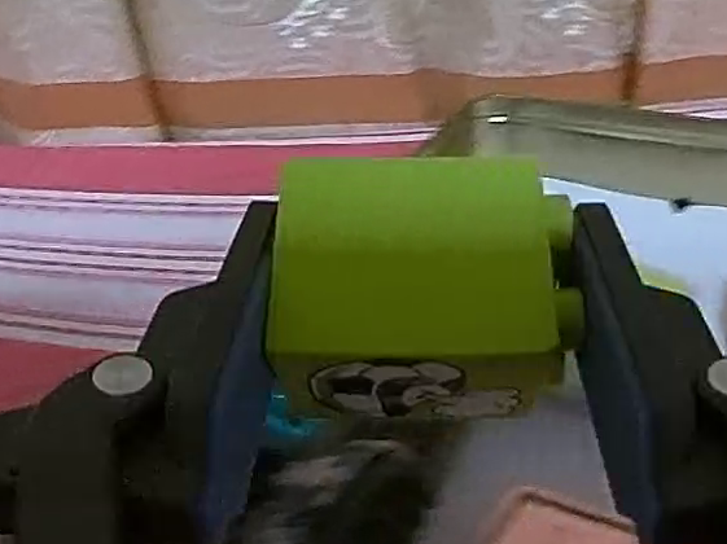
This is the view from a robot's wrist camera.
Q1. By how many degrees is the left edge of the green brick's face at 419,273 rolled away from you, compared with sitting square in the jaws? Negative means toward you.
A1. 0

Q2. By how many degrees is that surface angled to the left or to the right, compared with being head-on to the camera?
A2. 0 deg

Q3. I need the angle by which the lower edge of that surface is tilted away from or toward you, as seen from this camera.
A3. toward me by 22 deg

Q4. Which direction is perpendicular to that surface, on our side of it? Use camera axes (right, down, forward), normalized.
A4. (-0.06, -0.38, -0.92)

